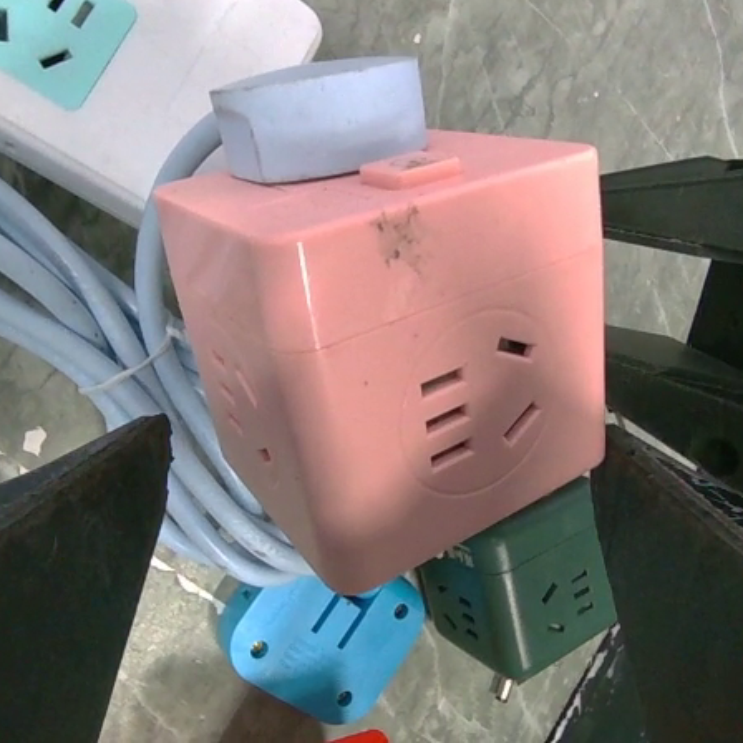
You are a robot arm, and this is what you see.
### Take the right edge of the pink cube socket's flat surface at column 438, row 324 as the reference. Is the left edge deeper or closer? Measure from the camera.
Closer

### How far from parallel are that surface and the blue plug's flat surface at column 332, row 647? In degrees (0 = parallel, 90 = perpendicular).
14°

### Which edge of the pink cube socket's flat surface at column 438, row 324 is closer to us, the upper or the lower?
The upper edge

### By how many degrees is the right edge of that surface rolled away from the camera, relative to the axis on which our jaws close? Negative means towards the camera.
32

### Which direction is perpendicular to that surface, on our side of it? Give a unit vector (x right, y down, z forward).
(0.49, 0.31, -0.81)

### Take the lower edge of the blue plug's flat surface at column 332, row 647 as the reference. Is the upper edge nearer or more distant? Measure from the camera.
Nearer

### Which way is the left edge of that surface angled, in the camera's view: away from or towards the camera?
Towards the camera

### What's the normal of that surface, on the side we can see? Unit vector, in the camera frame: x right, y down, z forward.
(0.45, 0.08, -0.89)

